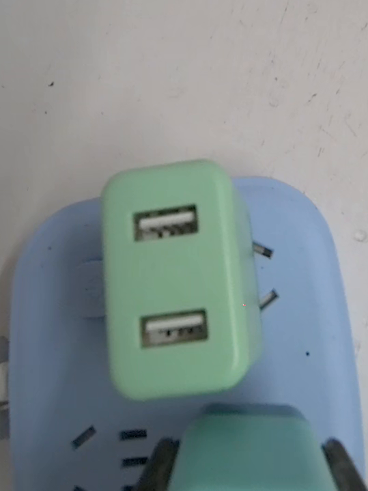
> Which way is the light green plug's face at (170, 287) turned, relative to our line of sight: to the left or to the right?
Left
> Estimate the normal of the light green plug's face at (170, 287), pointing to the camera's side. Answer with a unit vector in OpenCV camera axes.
(-0.24, -0.10, -0.97)
